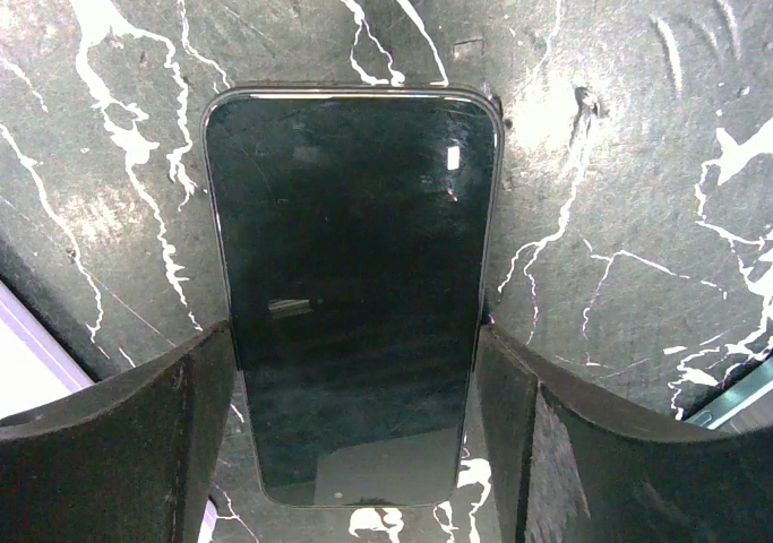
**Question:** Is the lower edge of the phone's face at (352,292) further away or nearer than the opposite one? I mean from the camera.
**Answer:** further away

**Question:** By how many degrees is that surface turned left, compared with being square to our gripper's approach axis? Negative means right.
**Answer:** 0

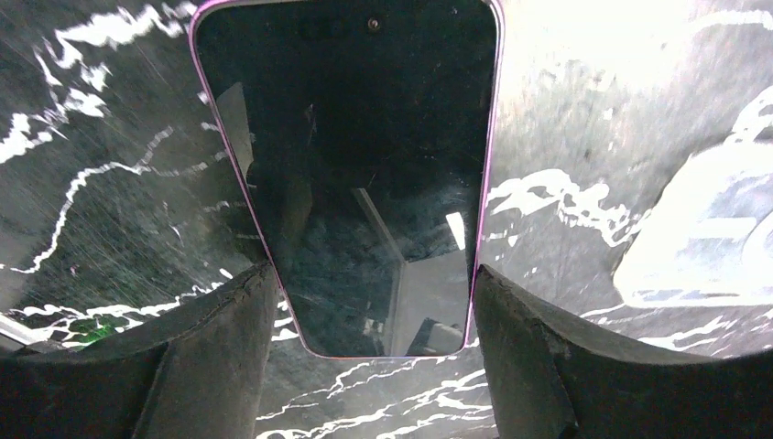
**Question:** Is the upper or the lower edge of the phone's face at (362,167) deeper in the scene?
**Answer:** the lower edge

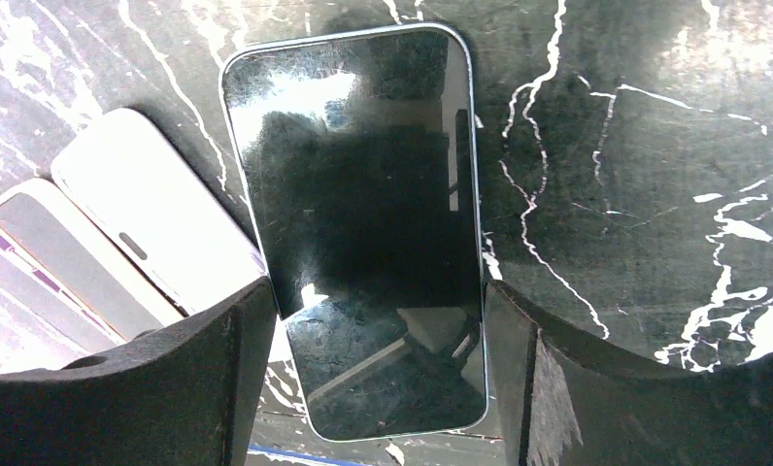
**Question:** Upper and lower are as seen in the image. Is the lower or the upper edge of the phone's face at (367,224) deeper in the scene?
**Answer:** the lower edge

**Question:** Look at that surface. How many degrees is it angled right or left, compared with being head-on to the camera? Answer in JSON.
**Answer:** {"direction": "left", "degrees": 6}

